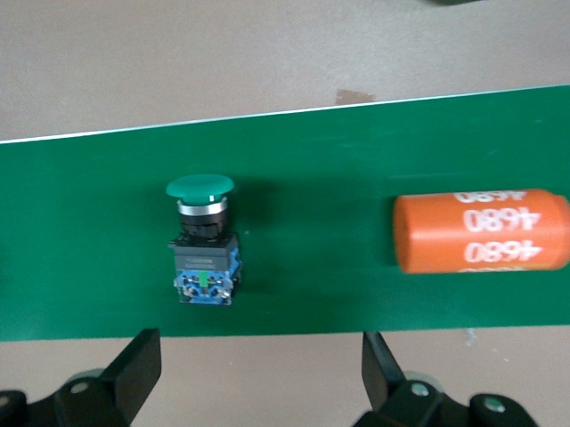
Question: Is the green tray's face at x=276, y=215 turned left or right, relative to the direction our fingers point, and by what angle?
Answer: Left by 5 degrees

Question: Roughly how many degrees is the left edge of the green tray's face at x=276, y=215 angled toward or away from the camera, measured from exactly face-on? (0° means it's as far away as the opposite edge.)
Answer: Away by 7 degrees

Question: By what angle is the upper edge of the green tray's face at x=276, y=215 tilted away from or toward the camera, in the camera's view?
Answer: Toward by 14 degrees

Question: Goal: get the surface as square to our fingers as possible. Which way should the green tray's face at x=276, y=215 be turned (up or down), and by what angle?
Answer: Turn it up by 7 degrees

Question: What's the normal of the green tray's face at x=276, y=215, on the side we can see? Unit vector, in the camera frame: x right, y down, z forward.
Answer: x=-0.09, y=0.23, z=-0.97

